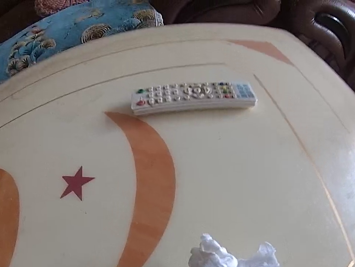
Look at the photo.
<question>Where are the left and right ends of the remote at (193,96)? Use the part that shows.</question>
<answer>(130,103) and (256,95)</answer>
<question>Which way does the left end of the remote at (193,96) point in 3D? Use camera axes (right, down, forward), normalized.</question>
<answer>x=-0.99, y=0.10, z=-0.08</answer>
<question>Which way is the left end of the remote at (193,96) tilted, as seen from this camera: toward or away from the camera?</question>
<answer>toward</answer>
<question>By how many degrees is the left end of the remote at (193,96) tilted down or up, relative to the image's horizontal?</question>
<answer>down by 4 deg</answer>
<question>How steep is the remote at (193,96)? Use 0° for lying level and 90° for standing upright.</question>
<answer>0 deg</answer>
